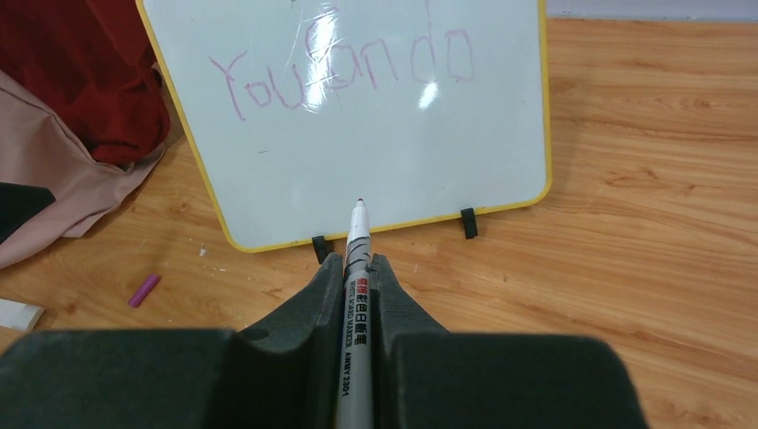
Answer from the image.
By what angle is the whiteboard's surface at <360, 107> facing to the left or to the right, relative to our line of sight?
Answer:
left by 5 deg
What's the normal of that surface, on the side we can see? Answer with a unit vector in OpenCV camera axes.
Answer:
(-0.03, 0.39, -0.92)
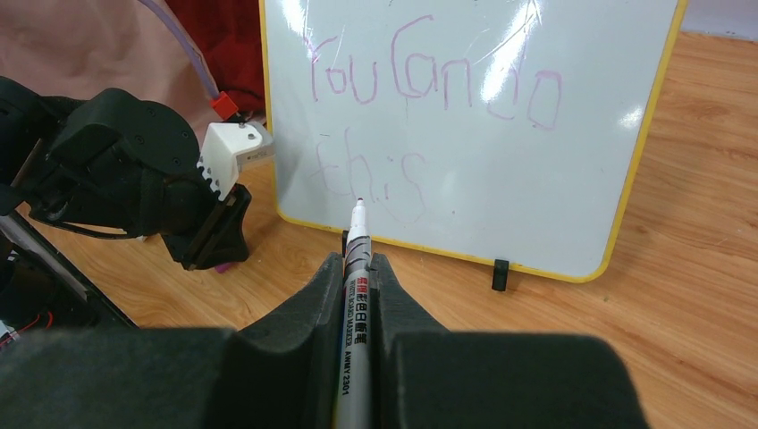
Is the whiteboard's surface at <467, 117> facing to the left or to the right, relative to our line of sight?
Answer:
left
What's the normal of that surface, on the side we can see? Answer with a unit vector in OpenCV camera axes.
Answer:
(-0.37, 0.35, -0.86)
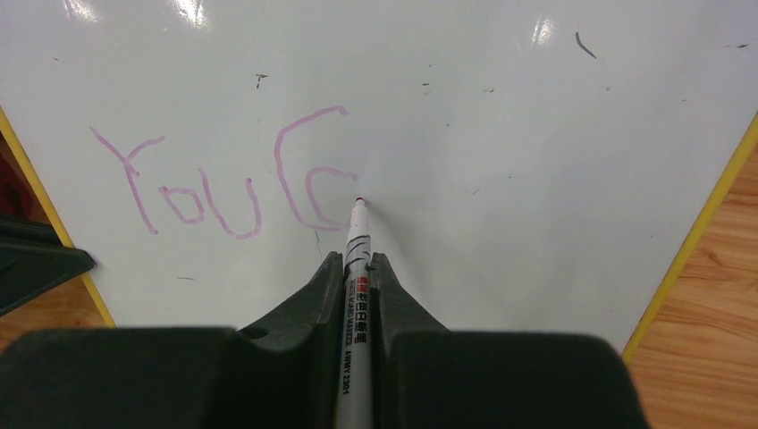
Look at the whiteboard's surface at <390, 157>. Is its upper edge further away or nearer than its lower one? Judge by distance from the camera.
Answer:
nearer
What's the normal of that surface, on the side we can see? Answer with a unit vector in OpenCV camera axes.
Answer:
(-0.08, 0.52, -0.85)
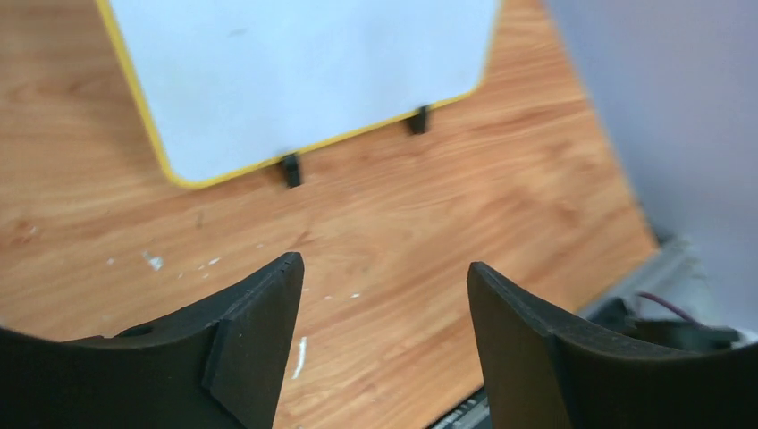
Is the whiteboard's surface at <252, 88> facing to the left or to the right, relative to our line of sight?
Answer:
right
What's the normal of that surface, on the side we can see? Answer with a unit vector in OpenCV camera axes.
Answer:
(0.61, 0.55, -0.57)
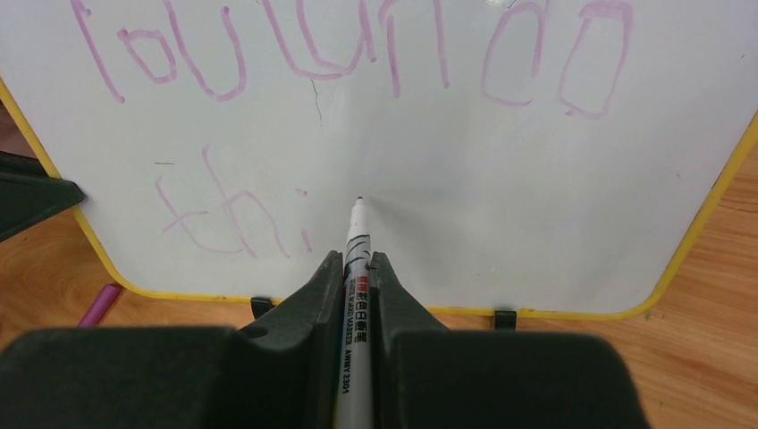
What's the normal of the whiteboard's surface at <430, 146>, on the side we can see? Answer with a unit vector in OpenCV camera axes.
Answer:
(-0.12, 0.60, -0.79)
